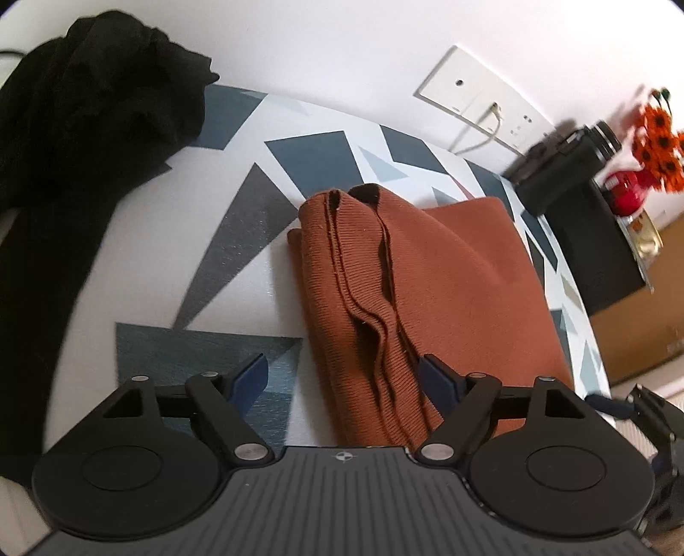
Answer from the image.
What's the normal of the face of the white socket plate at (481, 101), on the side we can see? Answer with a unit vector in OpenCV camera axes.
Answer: x=0.22, y=0.88, z=-0.43
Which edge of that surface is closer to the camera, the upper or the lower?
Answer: the upper edge
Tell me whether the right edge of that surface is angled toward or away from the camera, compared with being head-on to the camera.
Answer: away from the camera
